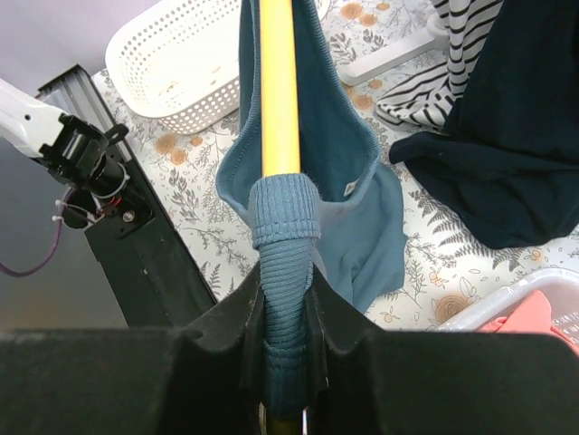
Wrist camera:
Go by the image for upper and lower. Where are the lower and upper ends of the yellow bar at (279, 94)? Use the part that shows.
(280, 176) and (277, 0)
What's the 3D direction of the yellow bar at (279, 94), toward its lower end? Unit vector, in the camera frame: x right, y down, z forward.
x=0.02, y=0.98, z=-0.21
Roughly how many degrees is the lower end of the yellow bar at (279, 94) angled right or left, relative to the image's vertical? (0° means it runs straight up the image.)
1 degree right
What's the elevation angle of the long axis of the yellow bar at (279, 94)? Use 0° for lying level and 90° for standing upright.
10 degrees
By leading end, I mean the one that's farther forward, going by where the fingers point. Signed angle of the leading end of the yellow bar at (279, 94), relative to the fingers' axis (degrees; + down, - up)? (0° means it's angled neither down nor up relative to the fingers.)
-28
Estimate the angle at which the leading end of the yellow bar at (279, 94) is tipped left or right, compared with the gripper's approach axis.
1 degree left
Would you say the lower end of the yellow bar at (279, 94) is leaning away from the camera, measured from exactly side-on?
nope
